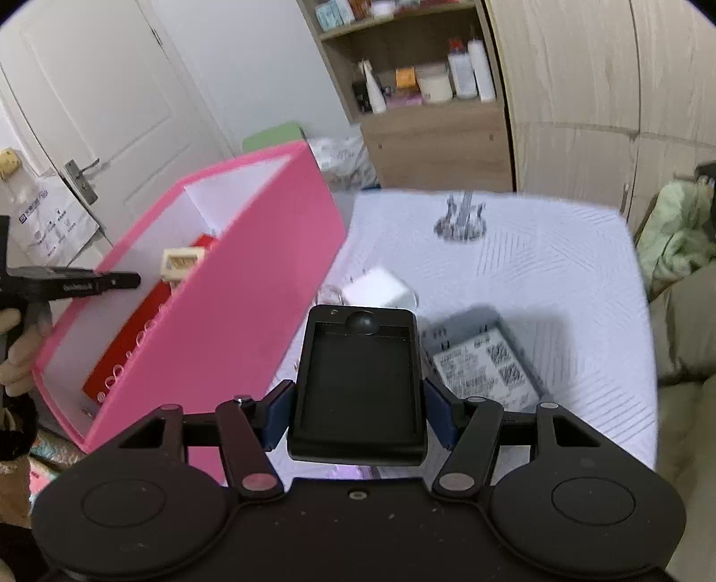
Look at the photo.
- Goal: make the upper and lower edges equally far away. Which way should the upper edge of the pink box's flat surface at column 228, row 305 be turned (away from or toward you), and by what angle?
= turn it 4° away from me
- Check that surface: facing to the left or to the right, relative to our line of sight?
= to the right
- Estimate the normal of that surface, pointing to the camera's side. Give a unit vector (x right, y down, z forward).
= x=0.90, y=0.03, z=-0.44
